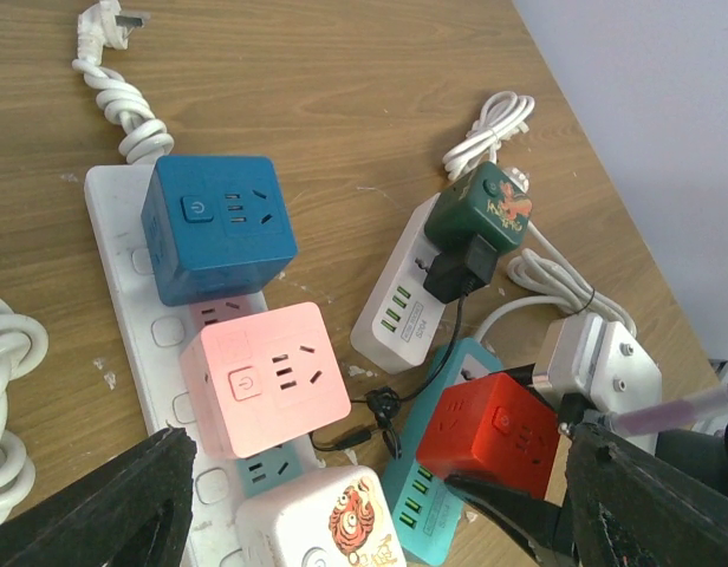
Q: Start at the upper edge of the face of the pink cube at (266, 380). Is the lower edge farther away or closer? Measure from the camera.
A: Closer.
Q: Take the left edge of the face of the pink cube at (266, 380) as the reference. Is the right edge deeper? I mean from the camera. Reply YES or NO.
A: YES
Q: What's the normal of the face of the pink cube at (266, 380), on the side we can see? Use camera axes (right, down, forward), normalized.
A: [0.46, -0.34, -0.82]
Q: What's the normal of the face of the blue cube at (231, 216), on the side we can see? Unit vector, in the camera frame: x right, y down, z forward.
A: [0.50, -0.31, -0.80]
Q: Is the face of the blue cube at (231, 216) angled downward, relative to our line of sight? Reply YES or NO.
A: NO
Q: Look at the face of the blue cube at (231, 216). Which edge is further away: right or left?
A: Right.
